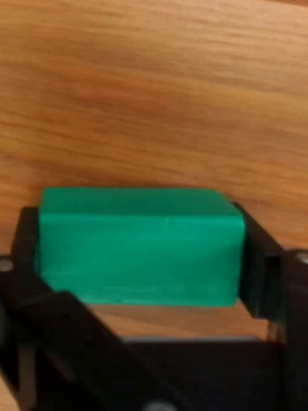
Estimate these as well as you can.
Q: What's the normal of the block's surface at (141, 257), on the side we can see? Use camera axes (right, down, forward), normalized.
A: [0.17, 0.20, -0.97]
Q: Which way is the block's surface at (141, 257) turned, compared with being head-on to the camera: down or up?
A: down
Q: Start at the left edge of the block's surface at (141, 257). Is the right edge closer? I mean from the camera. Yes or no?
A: no
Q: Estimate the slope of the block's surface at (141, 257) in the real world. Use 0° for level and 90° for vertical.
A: 5 degrees
